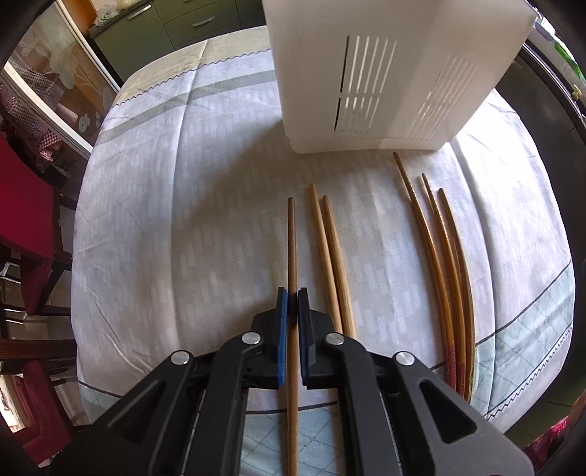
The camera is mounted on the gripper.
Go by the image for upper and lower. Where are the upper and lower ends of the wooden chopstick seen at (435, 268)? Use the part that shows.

(393, 152) and (451, 390)

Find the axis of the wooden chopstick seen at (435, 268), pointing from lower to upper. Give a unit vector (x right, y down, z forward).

x=-0.21, y=-0.94, z=0.25

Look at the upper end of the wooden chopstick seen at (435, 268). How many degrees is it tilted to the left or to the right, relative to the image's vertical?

left by 14°

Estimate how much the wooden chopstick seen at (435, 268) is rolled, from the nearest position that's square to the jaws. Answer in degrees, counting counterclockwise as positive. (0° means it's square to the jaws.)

14

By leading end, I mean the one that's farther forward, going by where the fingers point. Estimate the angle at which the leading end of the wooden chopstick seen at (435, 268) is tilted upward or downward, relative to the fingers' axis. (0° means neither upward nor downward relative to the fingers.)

up by 60°

